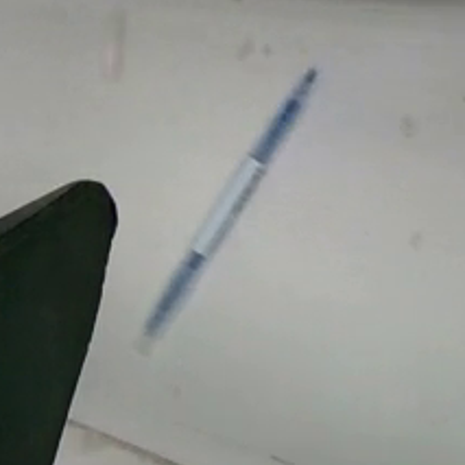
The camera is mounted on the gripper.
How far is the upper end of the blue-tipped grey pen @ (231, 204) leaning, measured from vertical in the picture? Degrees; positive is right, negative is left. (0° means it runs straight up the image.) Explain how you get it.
Ends: upper (315, 70); lower (140, 348)
Result: 32
